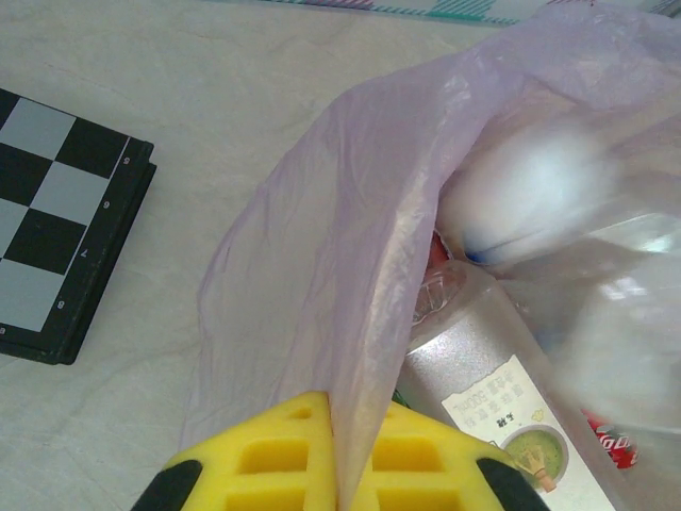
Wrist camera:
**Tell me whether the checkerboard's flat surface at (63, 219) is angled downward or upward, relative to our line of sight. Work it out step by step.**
Normal (right, down, forward): (0.35, -0.24, -0.91)
Result: upward

